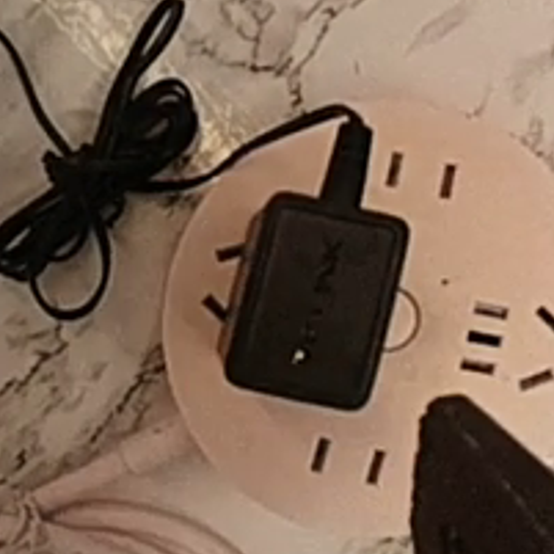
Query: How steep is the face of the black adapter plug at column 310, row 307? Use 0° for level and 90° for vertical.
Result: 4 deg.
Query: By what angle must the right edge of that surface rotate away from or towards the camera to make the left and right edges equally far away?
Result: Turn it towards the camera by 5 deg.
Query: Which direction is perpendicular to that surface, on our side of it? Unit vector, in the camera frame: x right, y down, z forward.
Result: (0.05, -0.01, -1.00)
